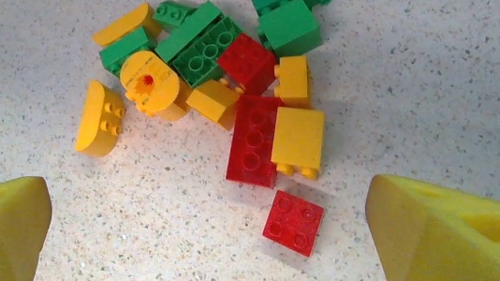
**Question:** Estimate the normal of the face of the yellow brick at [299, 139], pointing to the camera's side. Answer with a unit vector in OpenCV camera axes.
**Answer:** [-0.23, -0.20, -0.95]

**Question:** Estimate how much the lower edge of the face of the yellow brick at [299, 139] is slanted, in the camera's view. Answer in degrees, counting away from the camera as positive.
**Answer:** -12

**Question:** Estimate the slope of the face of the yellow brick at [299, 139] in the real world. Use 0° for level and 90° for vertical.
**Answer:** 0 deg

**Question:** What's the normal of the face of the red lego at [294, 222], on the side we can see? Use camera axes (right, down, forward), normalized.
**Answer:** [-0.19, -0.21, -0.96]

